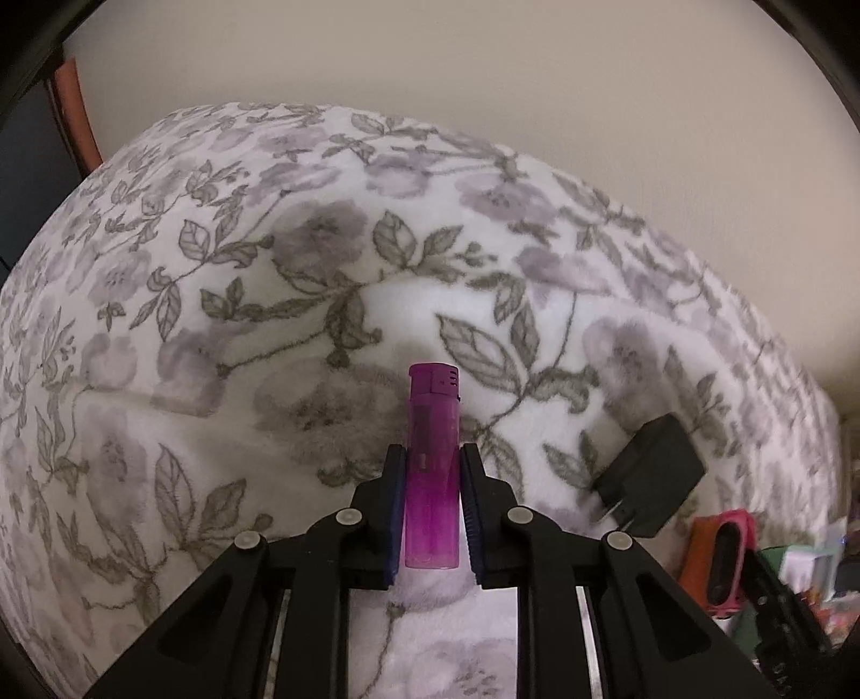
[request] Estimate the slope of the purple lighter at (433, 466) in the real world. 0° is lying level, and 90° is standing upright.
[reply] 2°
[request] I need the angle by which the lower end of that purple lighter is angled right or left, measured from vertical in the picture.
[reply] left by 1°
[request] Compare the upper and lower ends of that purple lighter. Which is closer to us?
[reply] lower
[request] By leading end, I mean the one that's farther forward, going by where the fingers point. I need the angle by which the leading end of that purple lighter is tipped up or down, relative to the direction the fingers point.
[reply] up by 49°
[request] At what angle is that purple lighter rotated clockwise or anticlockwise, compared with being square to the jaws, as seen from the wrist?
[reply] clockwise by 1°
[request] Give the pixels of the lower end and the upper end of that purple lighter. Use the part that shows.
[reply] (432, 569) and (434, 362)
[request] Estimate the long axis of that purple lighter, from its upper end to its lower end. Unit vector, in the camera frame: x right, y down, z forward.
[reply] [-0.01, 0.87, -0.49]
